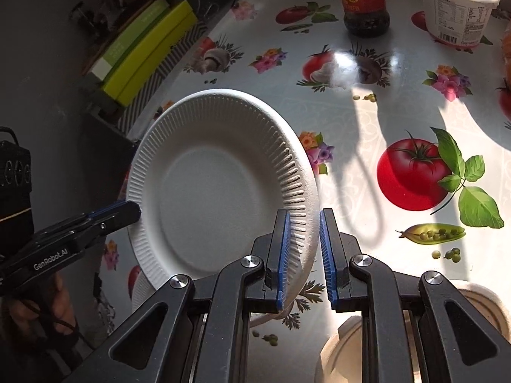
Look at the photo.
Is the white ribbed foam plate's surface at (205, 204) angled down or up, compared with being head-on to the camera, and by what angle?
0 deg.
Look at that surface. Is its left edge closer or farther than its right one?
Farther.
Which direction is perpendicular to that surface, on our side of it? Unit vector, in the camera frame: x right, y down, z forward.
x=-0.44, y=-0.04, z=-0.90
